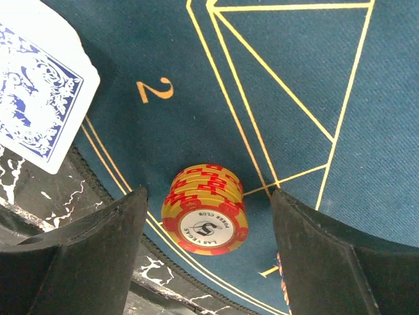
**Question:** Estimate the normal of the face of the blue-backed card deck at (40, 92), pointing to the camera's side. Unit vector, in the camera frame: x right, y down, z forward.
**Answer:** [-0.14, 0.54, -0.83]

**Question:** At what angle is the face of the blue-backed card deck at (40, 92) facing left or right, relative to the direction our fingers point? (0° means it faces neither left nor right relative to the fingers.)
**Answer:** left by 8 deg

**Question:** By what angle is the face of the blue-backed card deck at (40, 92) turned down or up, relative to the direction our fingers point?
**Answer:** up by 16 deg

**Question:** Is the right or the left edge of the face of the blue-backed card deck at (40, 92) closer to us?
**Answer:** right

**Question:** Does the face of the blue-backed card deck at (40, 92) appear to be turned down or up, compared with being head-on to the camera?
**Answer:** down

